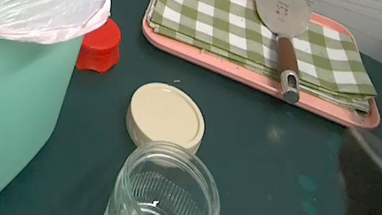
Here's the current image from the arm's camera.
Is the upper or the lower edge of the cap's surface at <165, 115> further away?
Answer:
The upper edge.
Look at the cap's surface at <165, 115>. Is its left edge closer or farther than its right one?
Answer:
Closer.
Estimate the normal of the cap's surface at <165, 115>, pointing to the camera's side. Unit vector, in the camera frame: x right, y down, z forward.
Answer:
x=0.30, y=-0.66, z=-0.69
